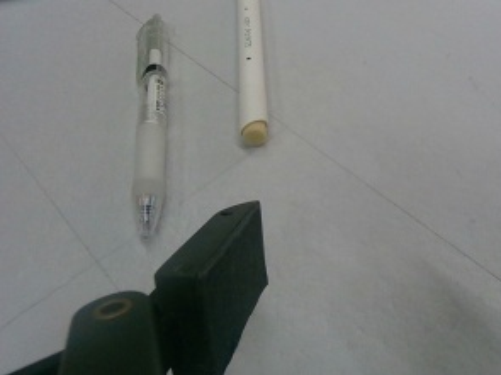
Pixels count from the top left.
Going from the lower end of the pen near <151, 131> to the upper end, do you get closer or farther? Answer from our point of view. Farther
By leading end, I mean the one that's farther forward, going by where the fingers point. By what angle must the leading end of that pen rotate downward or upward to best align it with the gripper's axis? Turn it downward by 38°
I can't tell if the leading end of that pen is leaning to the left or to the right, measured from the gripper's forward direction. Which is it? To the left
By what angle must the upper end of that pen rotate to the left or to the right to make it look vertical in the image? Turn it to the left by 2°
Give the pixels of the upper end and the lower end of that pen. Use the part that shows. <155, 15> and <147, 238>
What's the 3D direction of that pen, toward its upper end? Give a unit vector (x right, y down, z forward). (-0.11, -0.78, 0.62)
